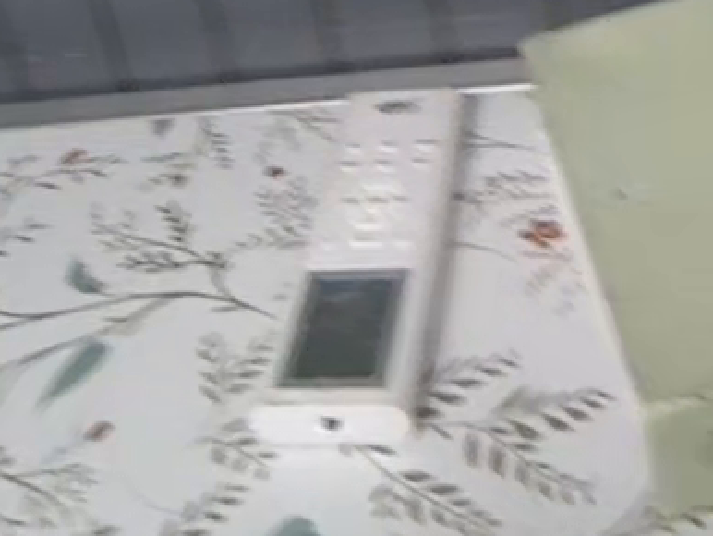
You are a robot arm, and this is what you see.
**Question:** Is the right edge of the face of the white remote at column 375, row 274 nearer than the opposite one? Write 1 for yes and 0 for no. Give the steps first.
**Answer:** Normal (right, down, forward): (-0.20, -0.71, -0.67)
Result: 1

